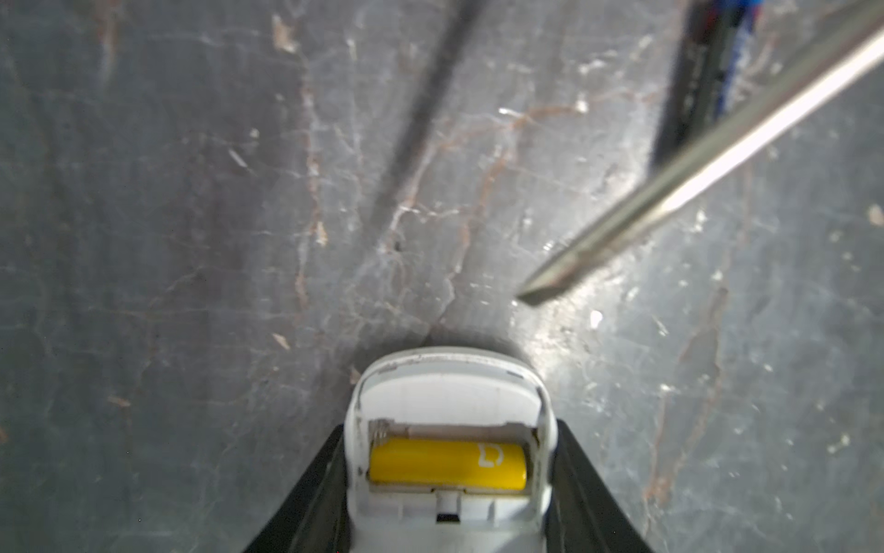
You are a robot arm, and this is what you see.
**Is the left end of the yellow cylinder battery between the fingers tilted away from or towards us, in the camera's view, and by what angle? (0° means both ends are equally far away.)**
5° towards

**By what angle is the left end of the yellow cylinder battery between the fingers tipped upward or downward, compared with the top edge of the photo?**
4° up

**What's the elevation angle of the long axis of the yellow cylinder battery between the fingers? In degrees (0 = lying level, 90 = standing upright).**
1°

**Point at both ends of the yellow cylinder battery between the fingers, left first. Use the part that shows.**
(369, 459) and (526, 470)

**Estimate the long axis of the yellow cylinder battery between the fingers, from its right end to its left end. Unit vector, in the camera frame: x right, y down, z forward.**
[-1.00, -0.09, -0.02]

